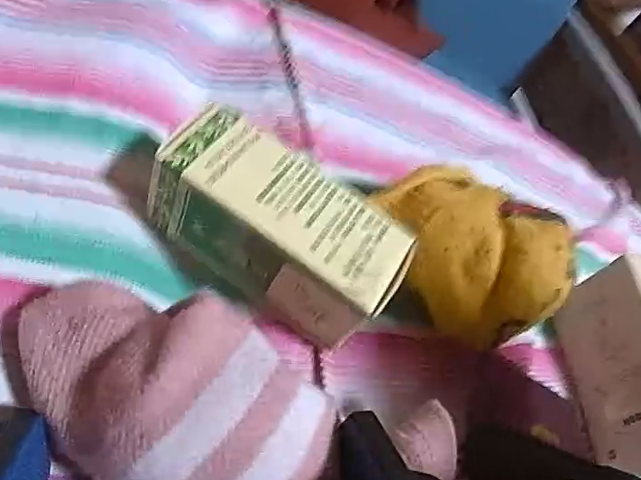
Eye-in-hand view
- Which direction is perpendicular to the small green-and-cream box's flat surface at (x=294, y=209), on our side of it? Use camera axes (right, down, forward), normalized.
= (0.37, -0.50, -0.78)
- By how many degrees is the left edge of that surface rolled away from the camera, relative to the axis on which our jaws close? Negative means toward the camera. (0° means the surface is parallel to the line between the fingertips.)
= -10
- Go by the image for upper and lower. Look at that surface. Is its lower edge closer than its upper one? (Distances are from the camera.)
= yes
